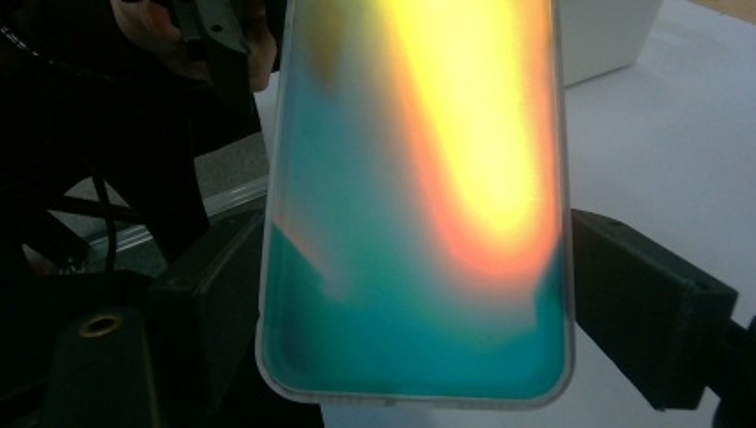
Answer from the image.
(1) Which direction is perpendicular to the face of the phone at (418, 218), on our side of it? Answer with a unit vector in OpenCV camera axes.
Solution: (-0.03, -0.17, -0.99)
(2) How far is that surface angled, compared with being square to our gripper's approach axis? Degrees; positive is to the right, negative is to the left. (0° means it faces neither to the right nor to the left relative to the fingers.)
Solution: -3
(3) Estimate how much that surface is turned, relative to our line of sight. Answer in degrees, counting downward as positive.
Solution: -9
